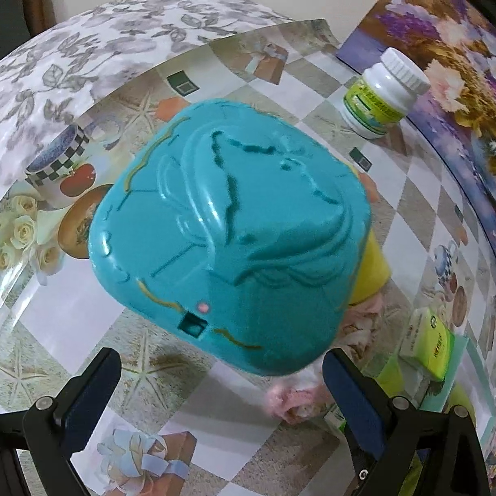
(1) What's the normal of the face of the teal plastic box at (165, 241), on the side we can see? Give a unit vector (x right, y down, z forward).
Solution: (0.24, -0.20, -0.95)
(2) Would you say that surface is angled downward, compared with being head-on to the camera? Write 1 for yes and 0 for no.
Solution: 0
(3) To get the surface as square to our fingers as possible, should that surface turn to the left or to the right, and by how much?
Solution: Turn it 7° left.
